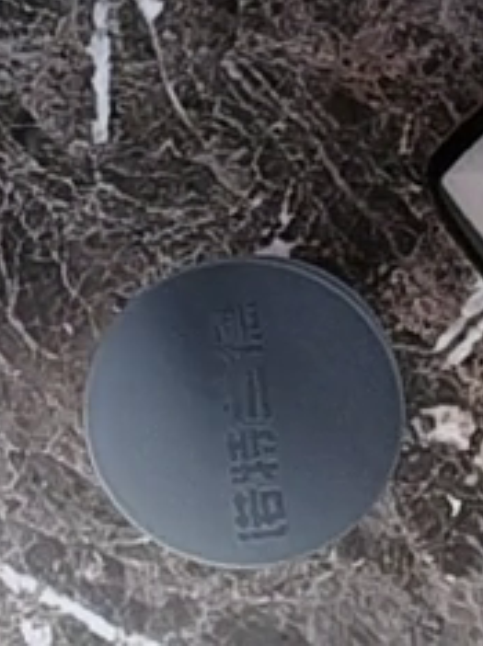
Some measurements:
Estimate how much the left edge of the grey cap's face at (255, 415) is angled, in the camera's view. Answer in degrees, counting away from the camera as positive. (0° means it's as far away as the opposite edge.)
3
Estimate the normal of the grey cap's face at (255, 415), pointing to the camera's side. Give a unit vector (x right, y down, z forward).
[-0.07, 0.05, -1.00]
